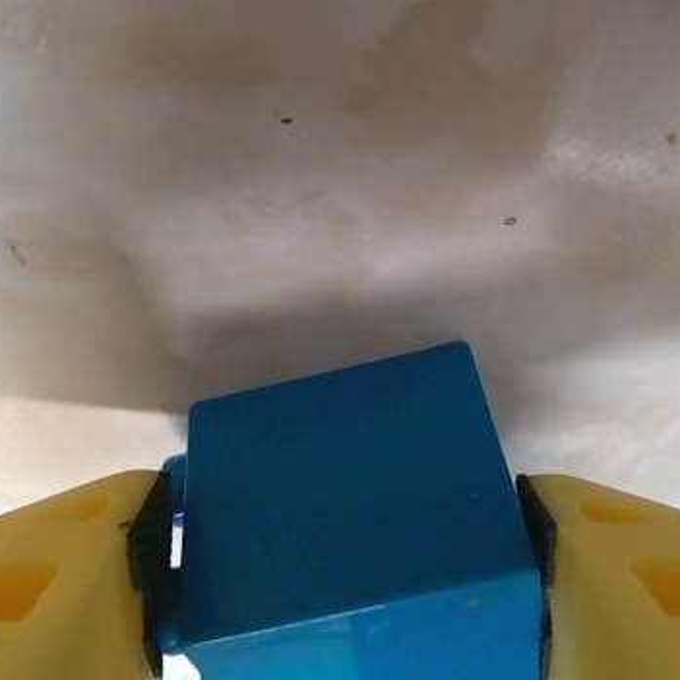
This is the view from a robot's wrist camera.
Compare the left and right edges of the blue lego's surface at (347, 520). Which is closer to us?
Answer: right
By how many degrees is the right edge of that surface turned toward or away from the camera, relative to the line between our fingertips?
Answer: toward by 10°
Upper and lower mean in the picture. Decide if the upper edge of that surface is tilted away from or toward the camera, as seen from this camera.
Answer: away
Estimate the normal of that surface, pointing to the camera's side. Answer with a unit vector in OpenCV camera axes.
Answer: [-0.18, -0.61, -0.78]
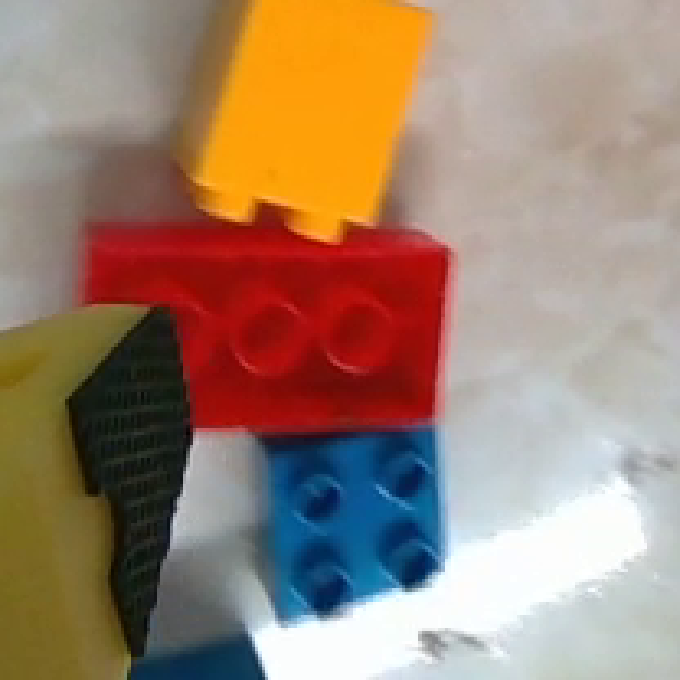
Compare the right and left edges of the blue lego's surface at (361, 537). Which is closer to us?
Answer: left
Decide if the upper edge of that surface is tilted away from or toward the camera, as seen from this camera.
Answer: toward
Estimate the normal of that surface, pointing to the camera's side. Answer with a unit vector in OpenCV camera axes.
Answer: [0.21, 0.28, -0.94]
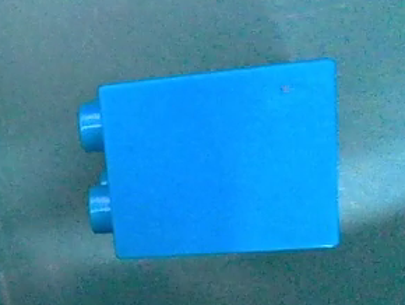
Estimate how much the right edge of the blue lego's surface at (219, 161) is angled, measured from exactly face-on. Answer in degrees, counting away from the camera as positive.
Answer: 6
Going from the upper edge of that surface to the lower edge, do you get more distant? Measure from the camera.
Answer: yes
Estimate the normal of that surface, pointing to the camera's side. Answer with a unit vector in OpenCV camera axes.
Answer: [0.07, 0.13, -0.99]
